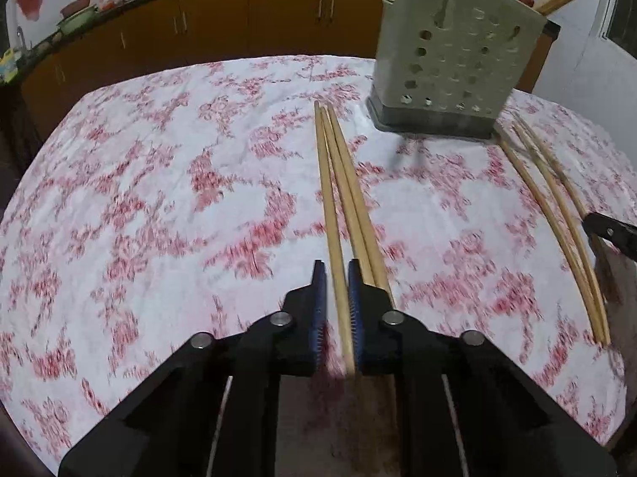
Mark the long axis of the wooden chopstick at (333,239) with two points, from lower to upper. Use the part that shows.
(351,375) and (316,101)
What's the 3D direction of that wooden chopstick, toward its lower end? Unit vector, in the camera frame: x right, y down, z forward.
x=0.08, y=0.87, z=-0.49
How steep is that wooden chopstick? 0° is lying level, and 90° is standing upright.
0°.
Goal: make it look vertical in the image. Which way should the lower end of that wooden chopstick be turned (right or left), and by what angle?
Turn it left by 7°.
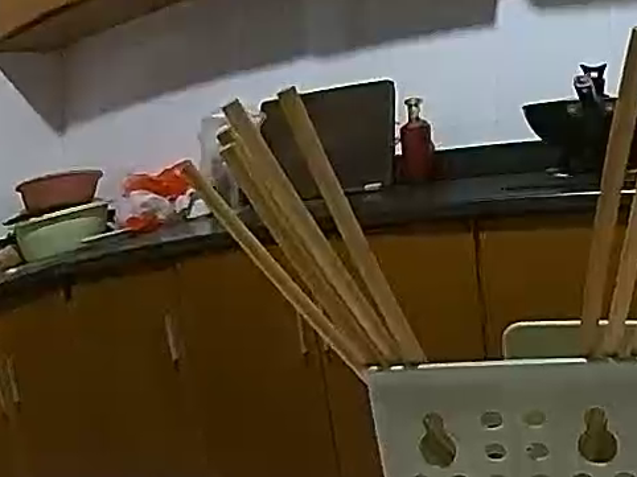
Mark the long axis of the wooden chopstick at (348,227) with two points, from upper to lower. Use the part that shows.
(284,89) and (418,365)
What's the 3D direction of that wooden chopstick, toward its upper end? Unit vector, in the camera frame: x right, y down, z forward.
x=-0.46, y=-0.85, z=-0.24
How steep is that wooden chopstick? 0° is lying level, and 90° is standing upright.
67°.
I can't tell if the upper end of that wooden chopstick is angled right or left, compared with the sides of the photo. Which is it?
Left.
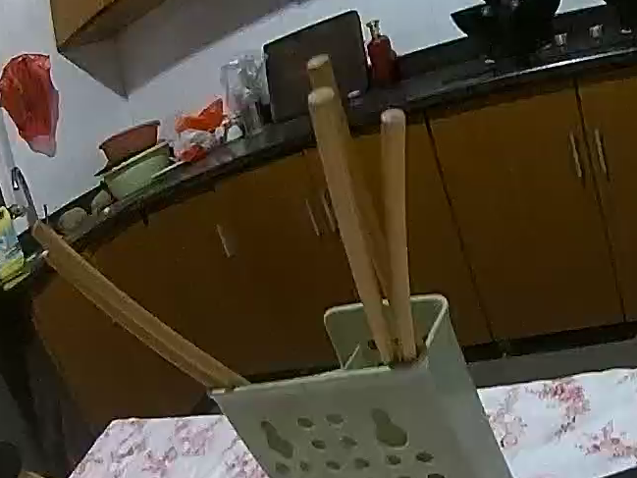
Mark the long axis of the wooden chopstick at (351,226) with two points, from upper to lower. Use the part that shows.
(324,87) and (389,362)
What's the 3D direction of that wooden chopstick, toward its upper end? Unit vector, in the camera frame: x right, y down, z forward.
x=-0.23, y=-0.68, z=-0.70
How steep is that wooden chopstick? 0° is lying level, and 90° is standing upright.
59°.
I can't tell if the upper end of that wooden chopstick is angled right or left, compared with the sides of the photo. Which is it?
Left.
